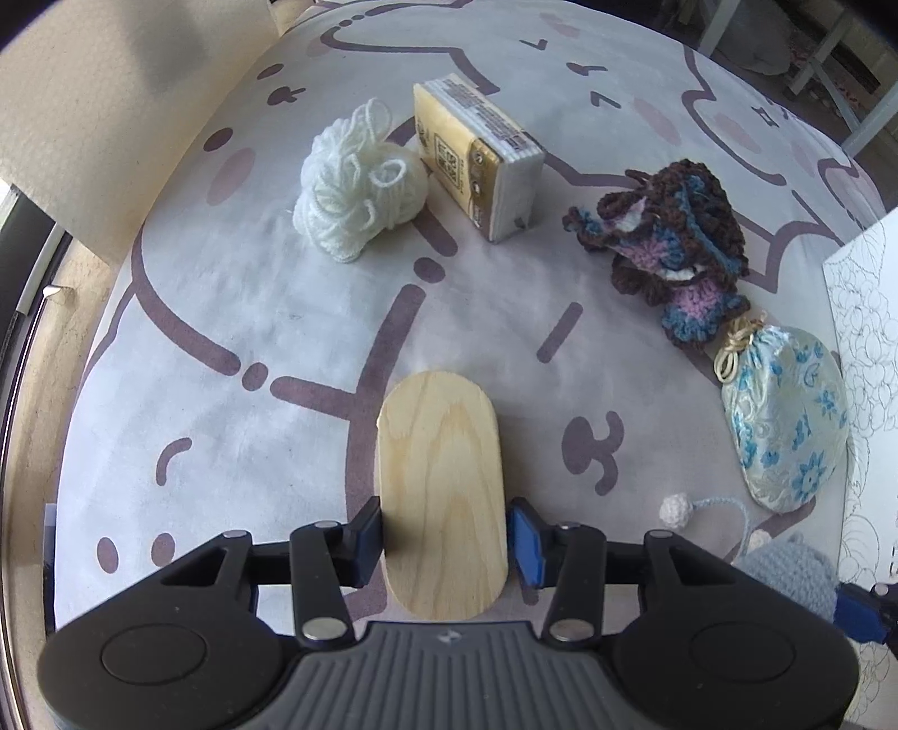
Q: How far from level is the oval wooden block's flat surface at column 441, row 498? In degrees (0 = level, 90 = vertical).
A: 1 degree
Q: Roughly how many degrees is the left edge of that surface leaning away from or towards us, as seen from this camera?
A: Away from us by 1 degree
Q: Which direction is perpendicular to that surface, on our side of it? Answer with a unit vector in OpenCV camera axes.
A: [0.00, -0.30, -0.95]
